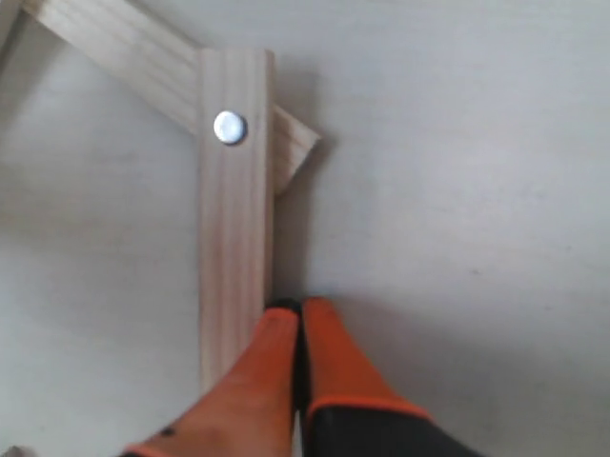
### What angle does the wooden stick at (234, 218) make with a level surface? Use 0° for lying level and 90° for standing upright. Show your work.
Ends: lower (225, 390); upper (242, 49)
Axis, upper to lower (right, down, forward): x=-0.08, y=0.97, z=0.22
Up: x=-0.18, y=0.17, z=-0.97
Result: 2°.

